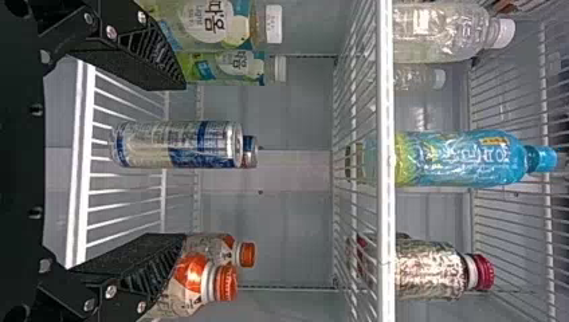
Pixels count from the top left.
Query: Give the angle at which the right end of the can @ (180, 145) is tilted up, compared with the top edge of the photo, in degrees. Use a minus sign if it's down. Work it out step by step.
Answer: Ends: right (241, 142); left (110, 148)
Result: 2
